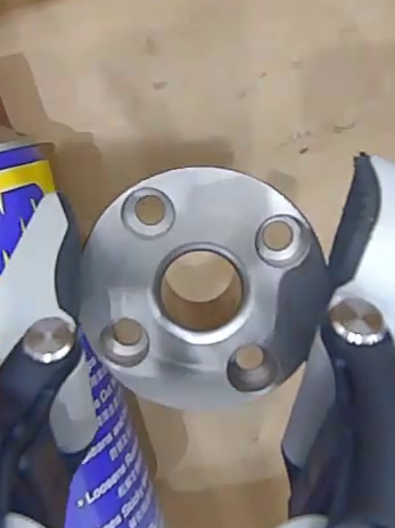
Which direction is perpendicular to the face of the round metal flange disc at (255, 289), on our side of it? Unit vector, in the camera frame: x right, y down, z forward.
(-0.04, 0.09, -1.00)

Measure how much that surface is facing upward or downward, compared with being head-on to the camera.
Down by 7°.

